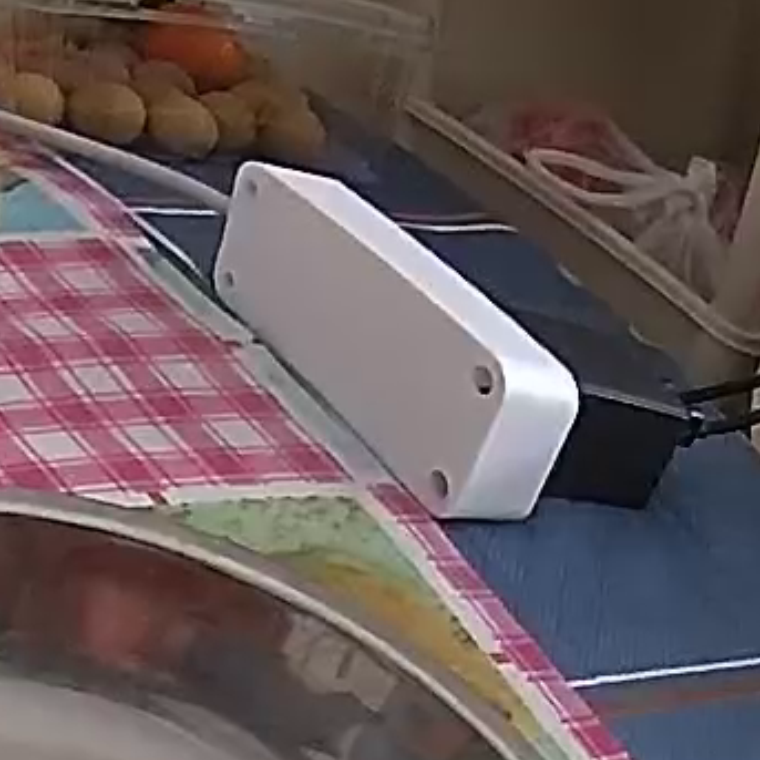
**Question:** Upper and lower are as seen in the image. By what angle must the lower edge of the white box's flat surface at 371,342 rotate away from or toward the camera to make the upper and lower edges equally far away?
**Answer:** turn it 6 deg away from the camera

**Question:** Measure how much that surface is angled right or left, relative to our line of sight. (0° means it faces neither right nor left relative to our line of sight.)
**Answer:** 47 deg left

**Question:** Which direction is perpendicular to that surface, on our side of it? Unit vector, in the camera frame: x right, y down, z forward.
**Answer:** [-0.73, -0.06, -0.68]

